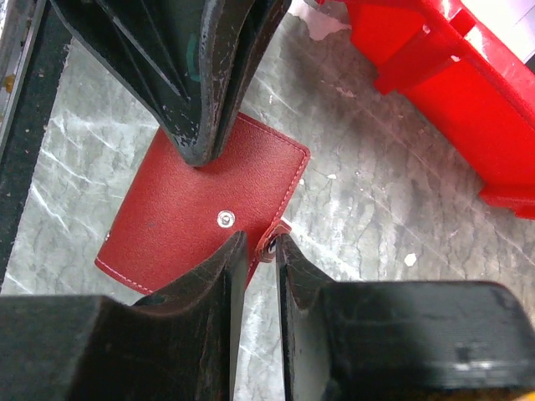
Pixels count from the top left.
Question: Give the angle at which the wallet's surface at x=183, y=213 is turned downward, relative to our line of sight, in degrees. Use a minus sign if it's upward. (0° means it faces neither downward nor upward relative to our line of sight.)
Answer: 0

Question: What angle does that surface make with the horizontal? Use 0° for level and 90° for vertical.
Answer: 6 degrees

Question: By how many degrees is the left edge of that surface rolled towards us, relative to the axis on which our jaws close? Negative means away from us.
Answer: 0

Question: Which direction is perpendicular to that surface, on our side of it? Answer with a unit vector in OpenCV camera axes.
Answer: (-0.02, -0.04, -1.00)

